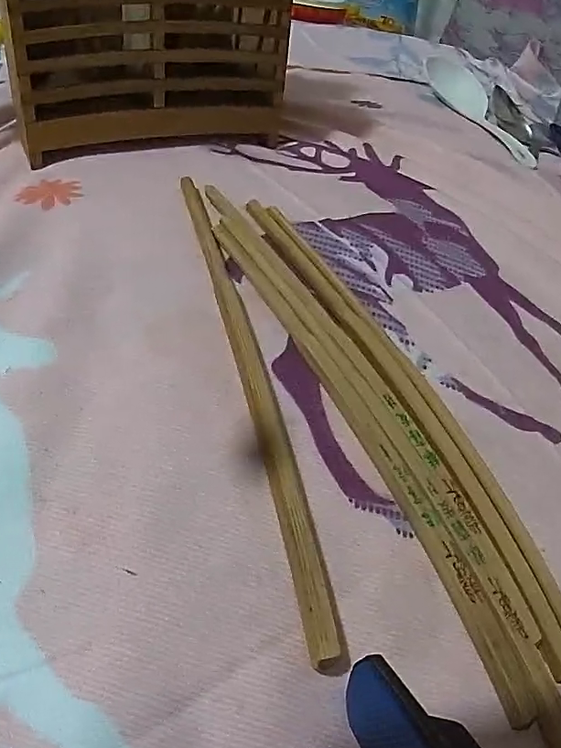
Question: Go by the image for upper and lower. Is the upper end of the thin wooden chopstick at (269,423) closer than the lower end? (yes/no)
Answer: no

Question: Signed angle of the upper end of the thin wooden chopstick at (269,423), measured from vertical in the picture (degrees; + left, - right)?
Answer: 17

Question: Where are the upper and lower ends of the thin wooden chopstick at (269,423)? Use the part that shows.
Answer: (182,178) and (332,676)

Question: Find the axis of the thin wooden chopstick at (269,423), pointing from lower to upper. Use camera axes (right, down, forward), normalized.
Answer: [-0.25, -0.71, 0.66]

